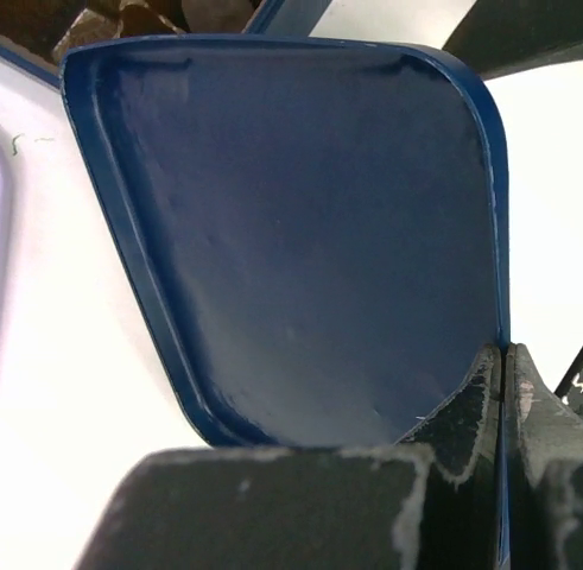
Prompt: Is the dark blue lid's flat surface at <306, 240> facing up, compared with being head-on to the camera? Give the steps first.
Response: Normal (right, down, forward): [-0.64, 0.37, -0.67]
Result: no

